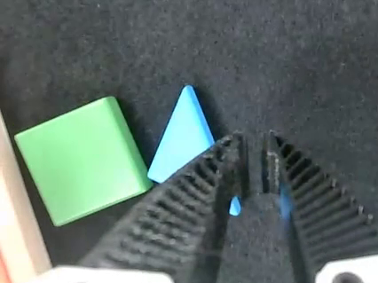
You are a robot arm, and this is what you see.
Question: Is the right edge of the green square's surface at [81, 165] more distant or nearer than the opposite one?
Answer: nearer

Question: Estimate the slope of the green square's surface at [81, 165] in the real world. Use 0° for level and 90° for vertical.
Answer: 1 degree

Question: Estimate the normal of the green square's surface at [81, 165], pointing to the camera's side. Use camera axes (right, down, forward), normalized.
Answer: (-0.27, 0.20, -0.94)

